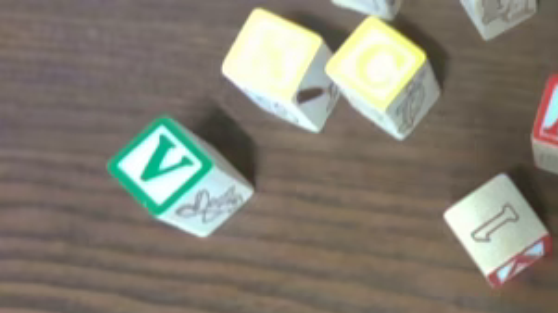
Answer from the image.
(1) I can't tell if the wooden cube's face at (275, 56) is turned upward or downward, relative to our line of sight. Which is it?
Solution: up
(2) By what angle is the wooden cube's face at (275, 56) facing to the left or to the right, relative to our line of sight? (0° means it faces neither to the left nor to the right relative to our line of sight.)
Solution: 27 deg left
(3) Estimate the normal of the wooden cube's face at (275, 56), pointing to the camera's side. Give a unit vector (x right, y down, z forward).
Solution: (-0.42, -0.32, -0.85)
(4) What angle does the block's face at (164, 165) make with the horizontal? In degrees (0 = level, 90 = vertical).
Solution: 1 deg
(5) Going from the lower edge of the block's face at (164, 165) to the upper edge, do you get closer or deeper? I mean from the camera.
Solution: deeper
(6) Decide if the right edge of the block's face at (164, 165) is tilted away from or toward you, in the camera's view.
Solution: toward
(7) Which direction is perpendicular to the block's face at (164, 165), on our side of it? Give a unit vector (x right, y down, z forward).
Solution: (-0.40, -0.36, -0.84)
